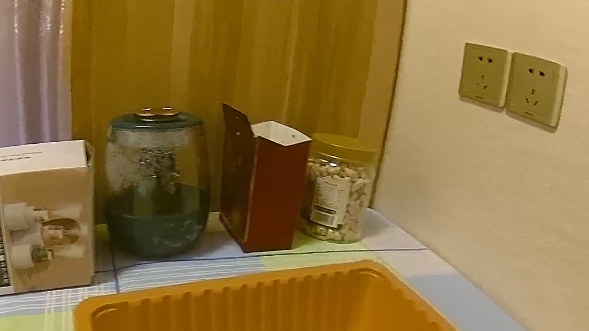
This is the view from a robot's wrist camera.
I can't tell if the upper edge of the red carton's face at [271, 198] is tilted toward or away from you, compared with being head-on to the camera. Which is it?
Toward.

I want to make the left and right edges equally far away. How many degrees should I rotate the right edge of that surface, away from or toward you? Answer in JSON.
{"turn": "toward", "degrees": 23}

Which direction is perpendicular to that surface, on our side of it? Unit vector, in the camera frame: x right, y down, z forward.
(0.41, 0.29, -0.86)

